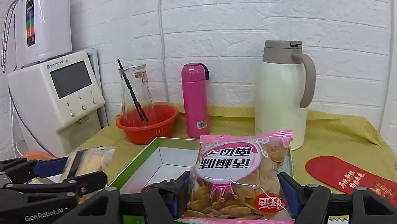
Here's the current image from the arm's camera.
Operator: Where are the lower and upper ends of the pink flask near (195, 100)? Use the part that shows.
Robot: (198, 137) and (192, 62)
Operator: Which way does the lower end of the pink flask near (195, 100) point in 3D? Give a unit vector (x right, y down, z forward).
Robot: (0.08, 0.95, 0.29)
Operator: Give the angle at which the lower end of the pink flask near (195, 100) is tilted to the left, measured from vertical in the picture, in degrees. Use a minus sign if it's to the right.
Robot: -5
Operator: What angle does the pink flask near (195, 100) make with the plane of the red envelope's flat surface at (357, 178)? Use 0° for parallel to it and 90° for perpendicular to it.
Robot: 87 degrees
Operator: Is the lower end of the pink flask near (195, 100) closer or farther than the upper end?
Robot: Farther
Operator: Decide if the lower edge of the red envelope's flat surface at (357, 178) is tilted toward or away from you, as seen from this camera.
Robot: Toward me
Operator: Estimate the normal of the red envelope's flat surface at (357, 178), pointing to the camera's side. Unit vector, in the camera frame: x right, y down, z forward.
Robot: (-0.09, -0.94, -0.34)
